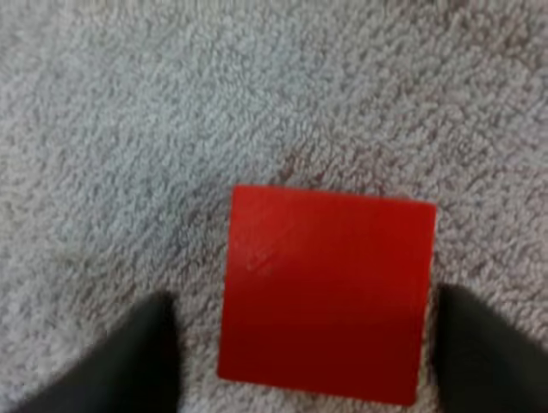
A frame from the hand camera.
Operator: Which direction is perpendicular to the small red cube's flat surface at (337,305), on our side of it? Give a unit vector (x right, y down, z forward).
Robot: [-0.15, 0.00, -0.99]
